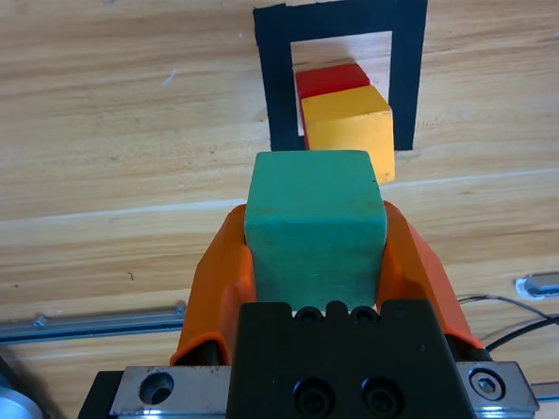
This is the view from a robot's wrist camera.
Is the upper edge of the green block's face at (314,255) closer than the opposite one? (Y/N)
Y
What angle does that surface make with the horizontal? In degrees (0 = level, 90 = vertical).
3°.
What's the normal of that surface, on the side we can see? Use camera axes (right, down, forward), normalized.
[-0.04, 0.56, -0.83]
